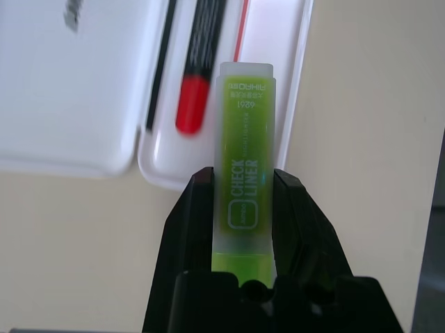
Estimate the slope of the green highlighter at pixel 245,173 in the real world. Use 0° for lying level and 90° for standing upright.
2 degrees
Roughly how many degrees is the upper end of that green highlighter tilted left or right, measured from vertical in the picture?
Right by 2 degrees
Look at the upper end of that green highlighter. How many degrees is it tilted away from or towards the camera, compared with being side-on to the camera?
Away by 1 degree
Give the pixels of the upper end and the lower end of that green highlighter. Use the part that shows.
248,62 and 242,285
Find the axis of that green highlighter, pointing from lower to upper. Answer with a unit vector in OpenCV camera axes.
(0.03, -1.00, 0.03)
